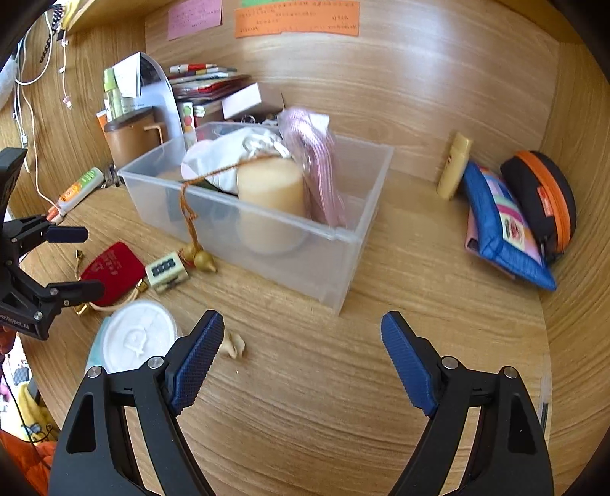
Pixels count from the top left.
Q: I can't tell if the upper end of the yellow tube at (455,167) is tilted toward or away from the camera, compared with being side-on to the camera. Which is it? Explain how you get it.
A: Ends: upper (465,135); lower (443,198)
Axis, lower to upper (right, down, forward): x=0.02, y=-0.69, z=-0.72
Result: toward
